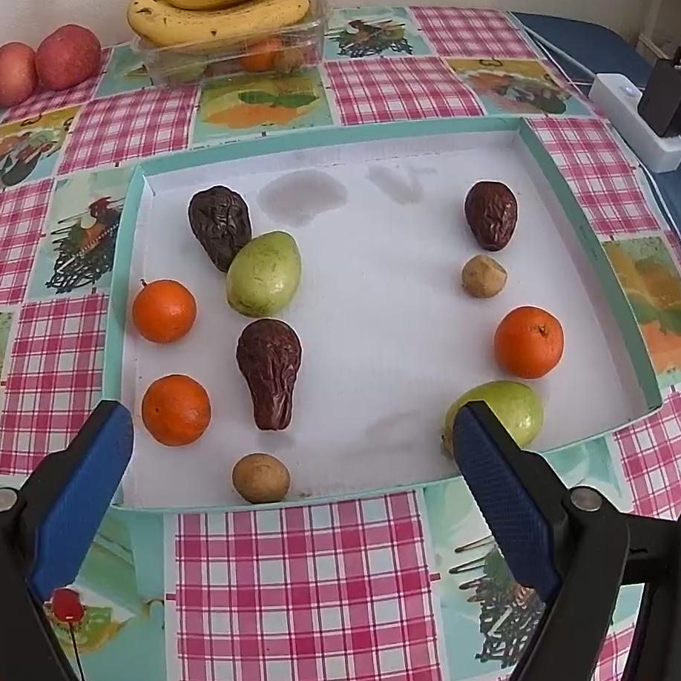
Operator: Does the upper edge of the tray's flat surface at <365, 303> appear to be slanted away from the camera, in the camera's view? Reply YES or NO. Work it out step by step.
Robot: Normal (right, down, forward): [0.01, -0.41, -0.91]
Result: YES
